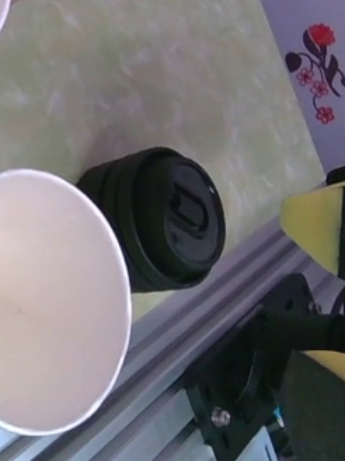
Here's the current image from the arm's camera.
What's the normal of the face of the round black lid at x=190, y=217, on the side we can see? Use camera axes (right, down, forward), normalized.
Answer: (0.82, -0.13, -0.55)
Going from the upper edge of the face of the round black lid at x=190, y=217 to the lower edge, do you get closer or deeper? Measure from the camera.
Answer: Closer
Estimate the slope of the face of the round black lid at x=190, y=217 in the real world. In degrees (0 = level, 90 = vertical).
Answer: 3°
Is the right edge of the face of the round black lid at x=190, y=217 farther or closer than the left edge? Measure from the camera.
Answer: Farther
